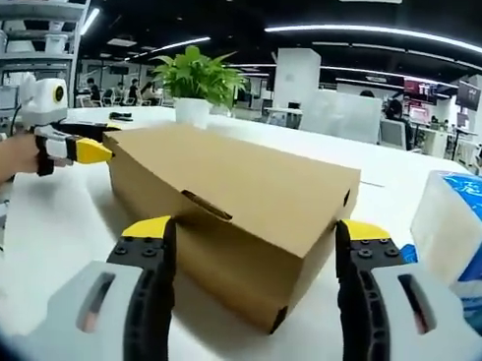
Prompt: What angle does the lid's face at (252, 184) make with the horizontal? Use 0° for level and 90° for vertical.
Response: 4 degrees

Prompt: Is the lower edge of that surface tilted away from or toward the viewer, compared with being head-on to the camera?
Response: Toward

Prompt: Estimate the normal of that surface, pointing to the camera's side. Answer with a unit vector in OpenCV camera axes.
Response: (0.03, -0.90, -0.44)

